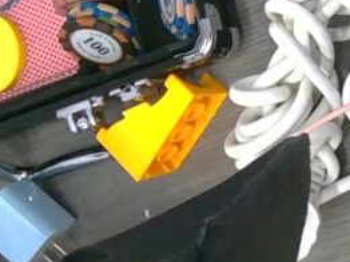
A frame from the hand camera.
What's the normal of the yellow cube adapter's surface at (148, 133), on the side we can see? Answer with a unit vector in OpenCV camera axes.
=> x=-0.64, y=0.12, z=-0.76
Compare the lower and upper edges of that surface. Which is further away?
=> The lower edge
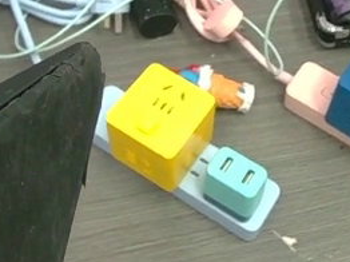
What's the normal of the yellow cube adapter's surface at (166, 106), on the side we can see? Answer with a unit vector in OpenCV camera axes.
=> x=-0.01, y=-0.46, z=-0.89
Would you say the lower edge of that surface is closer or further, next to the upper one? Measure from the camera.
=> Closer
